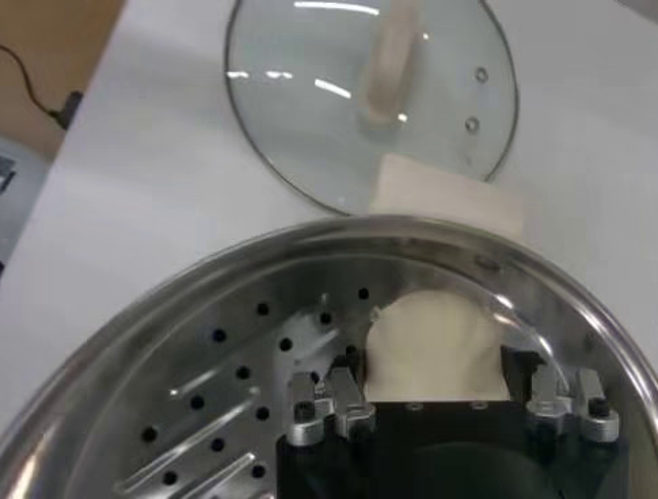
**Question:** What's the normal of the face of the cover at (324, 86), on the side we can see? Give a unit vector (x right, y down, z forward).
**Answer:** x=0.08, y=-0.18, z=-0.98

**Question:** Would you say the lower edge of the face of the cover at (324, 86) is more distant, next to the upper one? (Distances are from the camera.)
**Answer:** no

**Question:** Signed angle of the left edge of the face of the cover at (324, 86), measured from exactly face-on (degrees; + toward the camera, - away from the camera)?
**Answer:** 6

